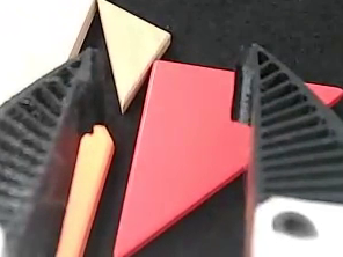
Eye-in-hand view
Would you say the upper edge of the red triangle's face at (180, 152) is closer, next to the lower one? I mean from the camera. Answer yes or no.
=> no
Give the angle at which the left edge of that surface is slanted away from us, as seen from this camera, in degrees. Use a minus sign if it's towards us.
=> -1
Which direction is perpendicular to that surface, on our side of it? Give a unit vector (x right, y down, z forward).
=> [-0.01, -0.32, -0.95]
